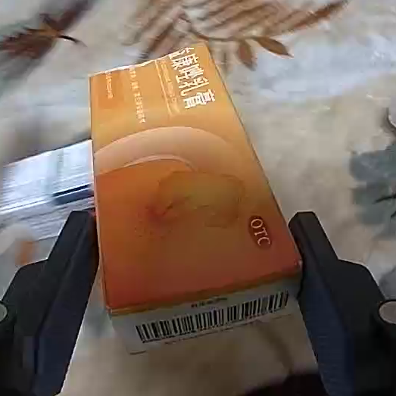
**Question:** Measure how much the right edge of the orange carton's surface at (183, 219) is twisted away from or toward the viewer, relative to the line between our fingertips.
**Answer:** Toward by 5°

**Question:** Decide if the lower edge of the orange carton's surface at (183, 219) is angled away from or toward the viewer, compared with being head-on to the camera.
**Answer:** Toward

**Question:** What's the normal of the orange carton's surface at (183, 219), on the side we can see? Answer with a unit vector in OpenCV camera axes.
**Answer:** (-0.08, -0.55, -0.83)

